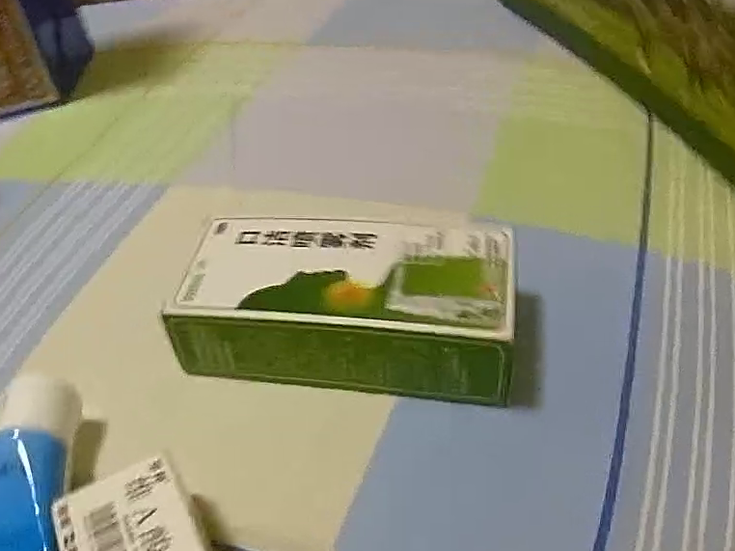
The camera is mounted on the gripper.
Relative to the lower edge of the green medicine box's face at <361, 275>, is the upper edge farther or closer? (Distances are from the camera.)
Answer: Farther
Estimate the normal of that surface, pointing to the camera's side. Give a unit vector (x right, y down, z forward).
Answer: x=-0.08, y=-0.75, z=-0.66
